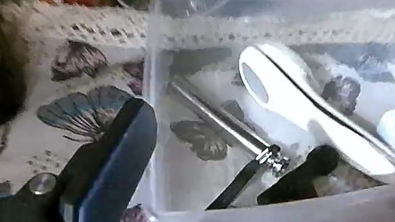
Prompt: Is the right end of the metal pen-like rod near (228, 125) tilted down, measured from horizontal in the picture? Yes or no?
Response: Yes.

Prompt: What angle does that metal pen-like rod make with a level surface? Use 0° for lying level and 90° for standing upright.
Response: 13°.

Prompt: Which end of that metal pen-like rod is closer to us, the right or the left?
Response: Right.

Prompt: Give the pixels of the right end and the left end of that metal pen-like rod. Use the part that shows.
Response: (288, 166) and (169, 81)

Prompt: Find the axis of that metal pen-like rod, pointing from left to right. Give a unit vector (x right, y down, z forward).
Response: x=0.63, y=0.48, z=-0.61

